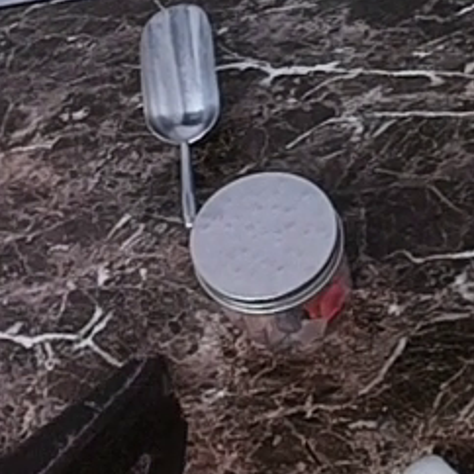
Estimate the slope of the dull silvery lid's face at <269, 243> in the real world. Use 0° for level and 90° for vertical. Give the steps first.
Normal (right, down, forward): (-0.26, -0.54, -0.80)
Up: (-0.28, -0.53, -0.80)
Result: 1°
